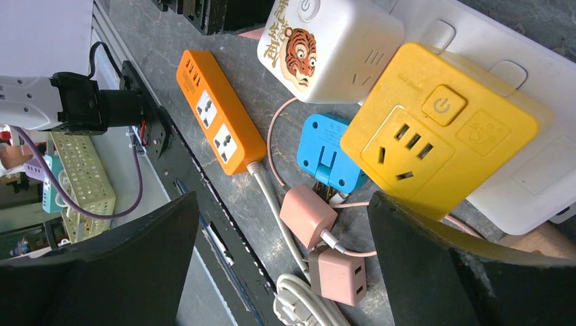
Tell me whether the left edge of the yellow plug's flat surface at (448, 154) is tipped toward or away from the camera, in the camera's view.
Away from the camera.
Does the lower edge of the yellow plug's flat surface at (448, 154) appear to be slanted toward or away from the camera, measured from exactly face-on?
Away from the camera.
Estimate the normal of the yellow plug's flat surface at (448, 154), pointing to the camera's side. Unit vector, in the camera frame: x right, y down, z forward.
[-0.70, 0.18, -0.69]
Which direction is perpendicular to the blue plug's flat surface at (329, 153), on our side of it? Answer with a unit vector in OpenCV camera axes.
[-0.68, 0.14, -0.71]
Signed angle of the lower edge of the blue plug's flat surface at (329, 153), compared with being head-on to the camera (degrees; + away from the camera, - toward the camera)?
8
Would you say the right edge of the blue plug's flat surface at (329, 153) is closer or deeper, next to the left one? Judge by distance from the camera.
Closer.
